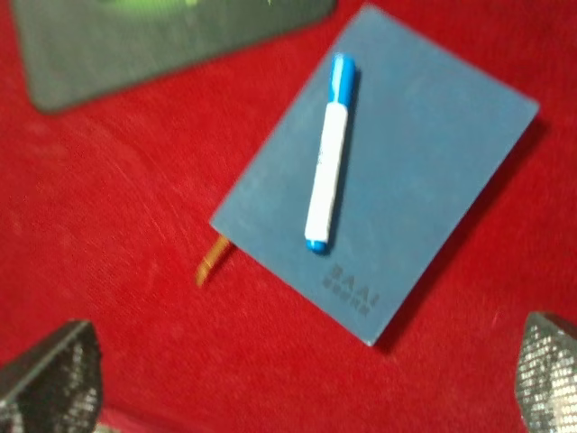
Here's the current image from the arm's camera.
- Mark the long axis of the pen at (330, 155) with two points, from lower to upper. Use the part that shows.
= (312, 251) and (349, 54)
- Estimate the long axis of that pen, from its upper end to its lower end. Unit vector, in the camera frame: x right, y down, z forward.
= [-0.19, 0.97, -0.13]
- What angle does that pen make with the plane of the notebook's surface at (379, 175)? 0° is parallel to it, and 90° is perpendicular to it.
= 0°
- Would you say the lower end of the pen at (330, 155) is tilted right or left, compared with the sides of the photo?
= left
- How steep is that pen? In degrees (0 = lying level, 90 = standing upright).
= 1°
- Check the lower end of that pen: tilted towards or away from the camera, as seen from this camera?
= towards
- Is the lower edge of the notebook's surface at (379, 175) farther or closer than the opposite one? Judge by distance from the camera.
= closer
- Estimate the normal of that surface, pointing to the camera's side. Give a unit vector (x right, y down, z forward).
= [-0.16, -0.16, -0.98]
